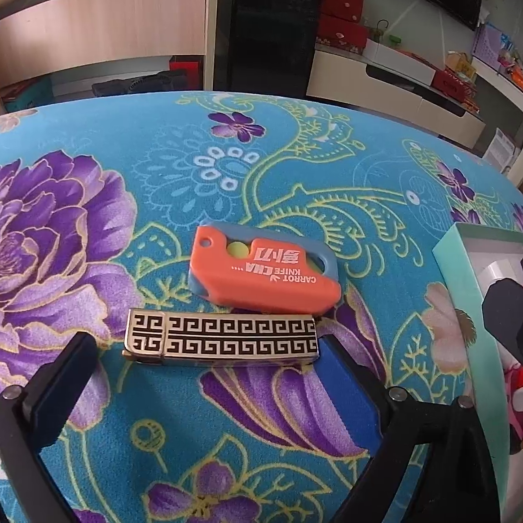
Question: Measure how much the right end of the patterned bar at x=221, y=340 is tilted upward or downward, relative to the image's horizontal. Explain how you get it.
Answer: Ends: right x=318, y=337; left x=124, y=336
Result: 0 deg.

